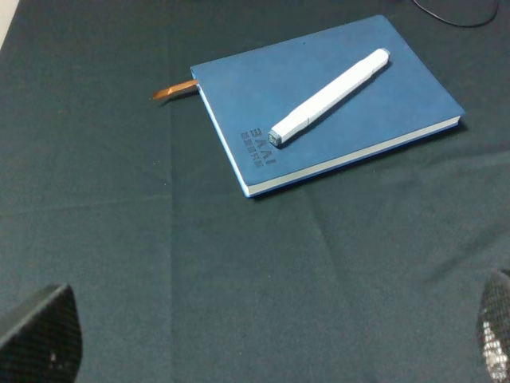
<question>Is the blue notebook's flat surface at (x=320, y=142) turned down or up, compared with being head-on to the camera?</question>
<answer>Up.</answer>
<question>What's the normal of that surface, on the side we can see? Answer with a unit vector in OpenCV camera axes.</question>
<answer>x=-0.01, y=-0.56, z=-0.83</answer>
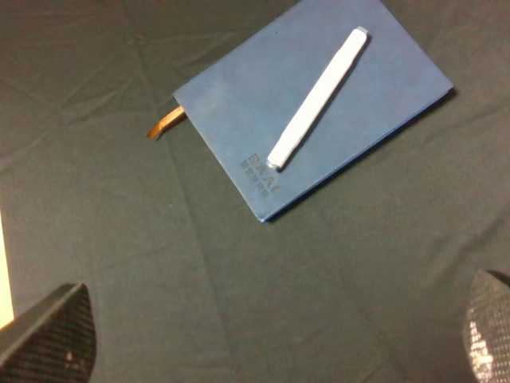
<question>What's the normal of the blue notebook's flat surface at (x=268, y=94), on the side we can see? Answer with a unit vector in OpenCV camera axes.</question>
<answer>x=-0.15, y=-0.19, z=-0.97</answer>
